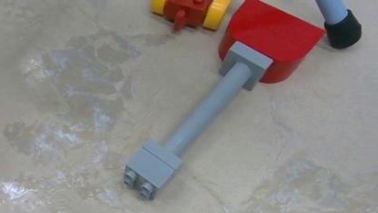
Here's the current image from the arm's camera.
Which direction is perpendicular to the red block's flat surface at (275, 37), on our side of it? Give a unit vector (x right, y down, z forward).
x=0.16, y=-0.46, z=-0.87
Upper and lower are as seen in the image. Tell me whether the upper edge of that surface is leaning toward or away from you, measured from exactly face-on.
Away.
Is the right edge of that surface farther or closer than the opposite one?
Farther.
